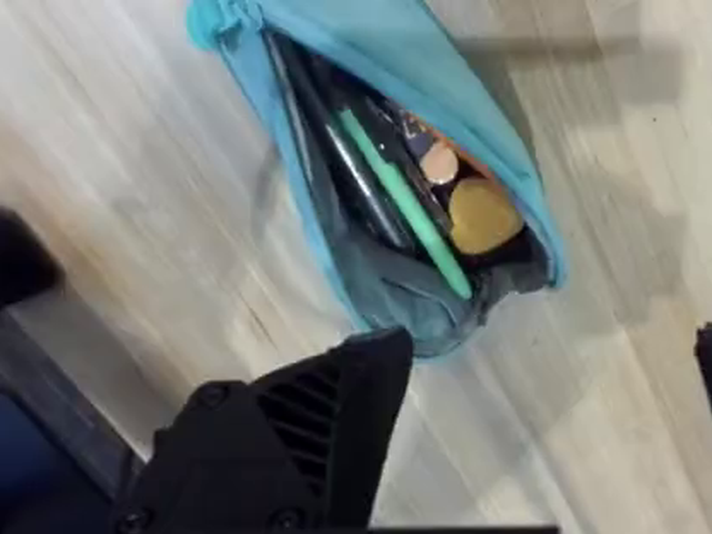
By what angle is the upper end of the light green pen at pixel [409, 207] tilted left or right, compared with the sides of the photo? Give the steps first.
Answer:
Ends: upper [343, 109]; lower [470, 298]
Result: Left by 34°
